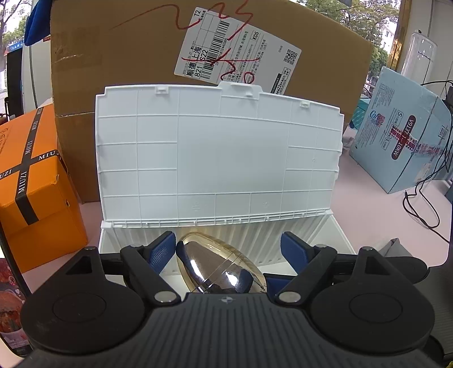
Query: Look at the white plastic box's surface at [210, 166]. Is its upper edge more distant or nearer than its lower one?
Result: Nearer.
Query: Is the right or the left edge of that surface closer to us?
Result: Left.
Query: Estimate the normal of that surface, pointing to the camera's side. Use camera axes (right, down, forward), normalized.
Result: (0.25, 0.30, -0.92)
